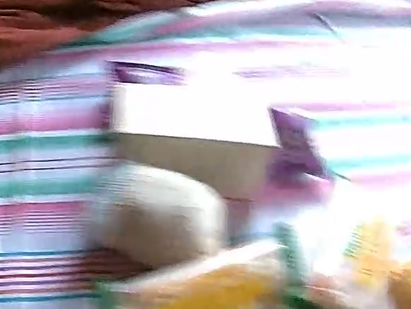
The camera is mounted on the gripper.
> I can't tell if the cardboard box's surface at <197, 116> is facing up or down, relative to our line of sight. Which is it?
up
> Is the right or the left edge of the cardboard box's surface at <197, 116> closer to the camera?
left
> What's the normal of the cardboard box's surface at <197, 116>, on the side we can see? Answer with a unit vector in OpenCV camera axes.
x=0.16, y=-0.70, z=-0.70
